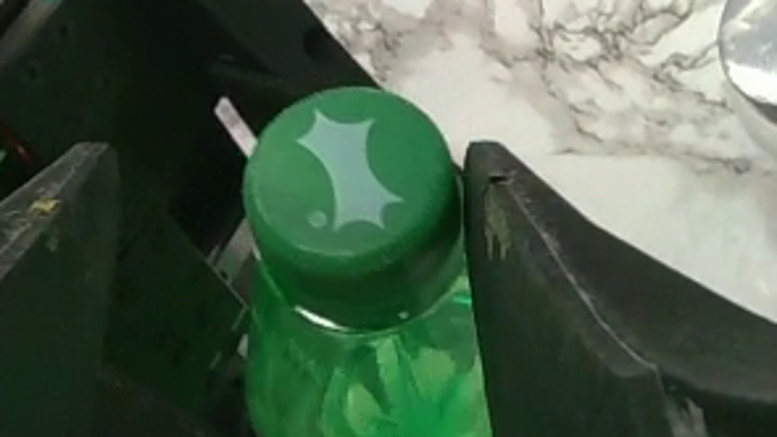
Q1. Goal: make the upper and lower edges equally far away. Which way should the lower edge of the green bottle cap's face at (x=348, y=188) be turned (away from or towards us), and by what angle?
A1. Turn it 27° away from us.

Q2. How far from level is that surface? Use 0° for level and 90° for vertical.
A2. 35°.

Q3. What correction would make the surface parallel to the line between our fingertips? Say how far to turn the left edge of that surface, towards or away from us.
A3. Turn it 13° towards us.

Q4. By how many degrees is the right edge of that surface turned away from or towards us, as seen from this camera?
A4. 14° towards.

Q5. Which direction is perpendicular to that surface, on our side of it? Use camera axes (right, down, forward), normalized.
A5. [-0.19, -0.42, -0.89]

